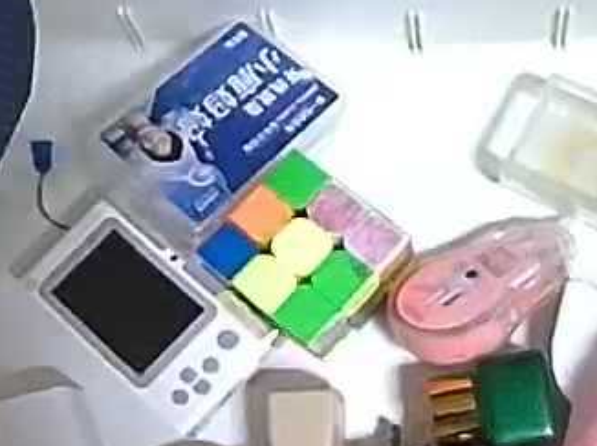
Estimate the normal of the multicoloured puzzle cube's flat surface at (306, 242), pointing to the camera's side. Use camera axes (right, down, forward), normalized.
x=-0.14, y=-0.23, z=-0.96
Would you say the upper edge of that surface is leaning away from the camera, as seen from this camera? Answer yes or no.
yes
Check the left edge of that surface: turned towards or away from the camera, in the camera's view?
away from the camera
